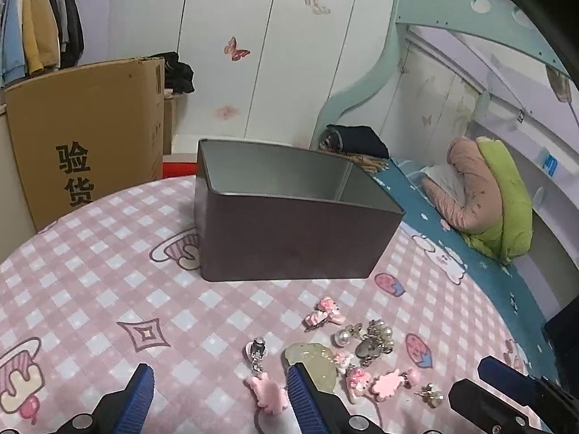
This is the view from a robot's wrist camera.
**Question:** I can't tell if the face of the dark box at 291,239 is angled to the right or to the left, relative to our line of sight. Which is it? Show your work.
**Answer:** Normal (right, down, forward): [0.30, 0.58, -0.76]
Result: right

